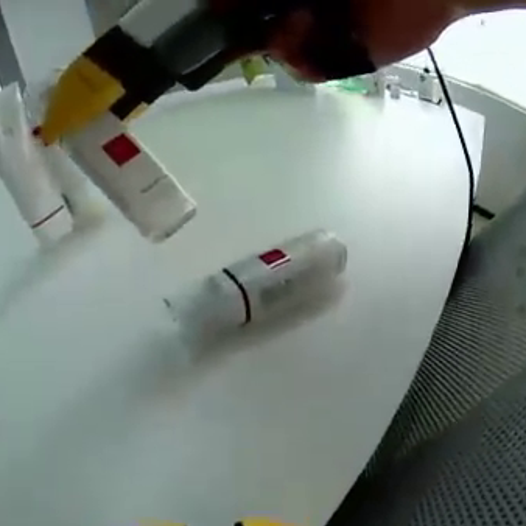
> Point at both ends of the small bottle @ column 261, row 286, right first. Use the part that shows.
column 346, row 248 and column 177, row 326
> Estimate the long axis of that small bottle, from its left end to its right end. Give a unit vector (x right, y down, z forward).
[0.84, -0.38, 0.40]
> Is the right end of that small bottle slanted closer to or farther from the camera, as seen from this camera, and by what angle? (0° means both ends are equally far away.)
23° farther
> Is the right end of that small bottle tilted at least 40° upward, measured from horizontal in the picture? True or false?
false
